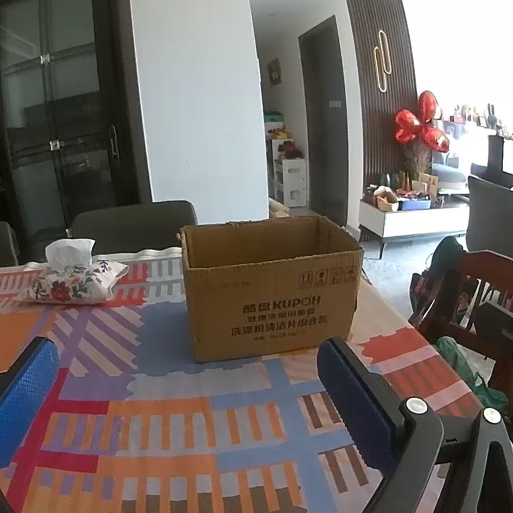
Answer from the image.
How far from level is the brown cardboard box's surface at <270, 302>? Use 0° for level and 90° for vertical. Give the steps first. Normal (right, down, forward): (0.21, 0.43, -0.88)
Up: (-0.02, -0.91, -0.42)
Result: 88°
